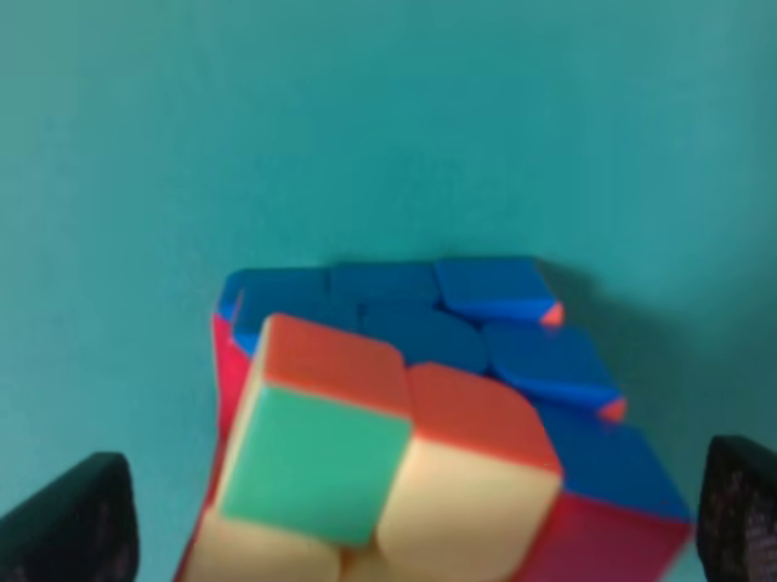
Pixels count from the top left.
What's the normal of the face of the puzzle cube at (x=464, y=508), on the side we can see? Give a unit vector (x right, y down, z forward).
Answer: x=0.02, y=0.31, z=-0.95
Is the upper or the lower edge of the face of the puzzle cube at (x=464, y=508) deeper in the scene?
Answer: lower
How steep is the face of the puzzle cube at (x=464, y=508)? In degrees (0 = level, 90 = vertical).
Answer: 3 degrees
